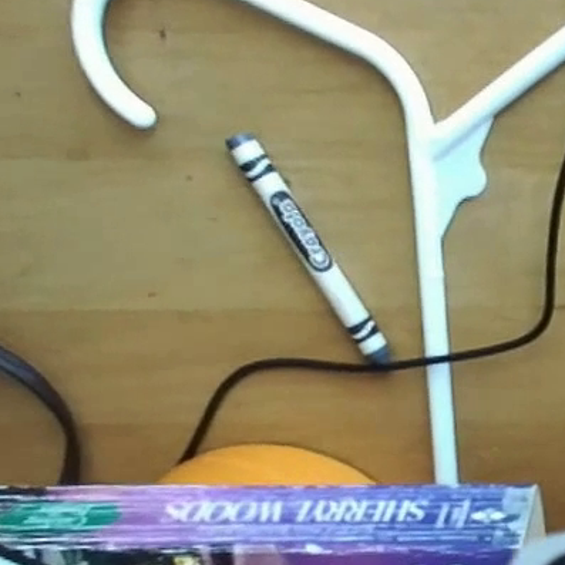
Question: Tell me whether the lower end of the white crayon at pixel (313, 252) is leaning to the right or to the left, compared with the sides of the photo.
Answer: to the right

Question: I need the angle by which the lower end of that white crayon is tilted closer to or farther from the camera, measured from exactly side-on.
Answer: 0°

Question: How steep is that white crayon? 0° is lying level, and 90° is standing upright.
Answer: 1°

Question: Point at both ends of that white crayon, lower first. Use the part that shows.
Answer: (384, 362) and (236, 134)

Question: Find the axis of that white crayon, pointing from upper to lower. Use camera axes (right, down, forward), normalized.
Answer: (0.51, 0.86, 0.01)

